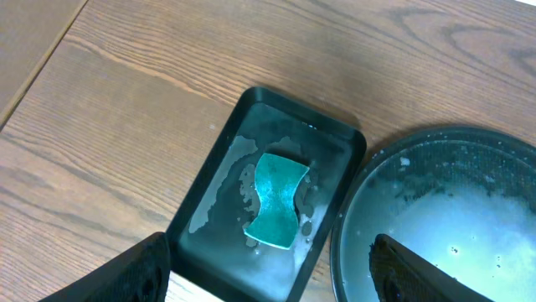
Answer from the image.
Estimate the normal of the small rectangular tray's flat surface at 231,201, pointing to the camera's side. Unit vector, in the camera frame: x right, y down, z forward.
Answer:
(-0.06, -0.23, -0.97)
